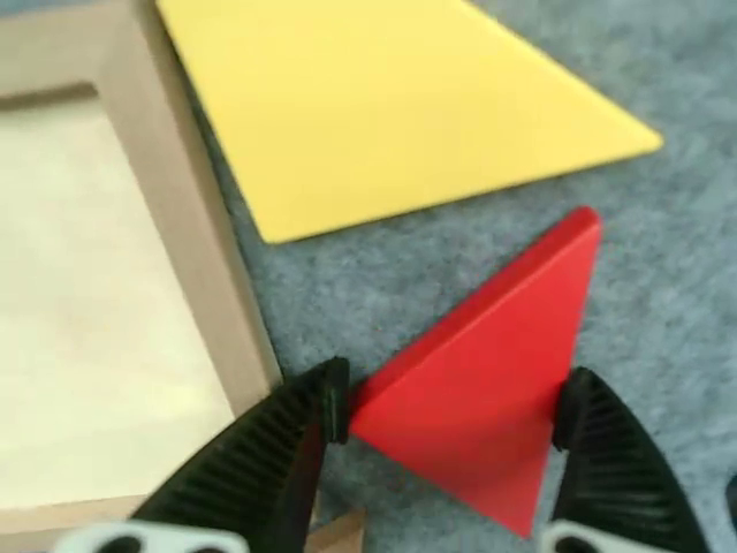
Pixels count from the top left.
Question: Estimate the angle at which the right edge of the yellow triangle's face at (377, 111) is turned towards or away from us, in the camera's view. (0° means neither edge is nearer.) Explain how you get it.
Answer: Normal (right, down, forward): (0.02, 0.50, -0.86)
Result: 2° away from us

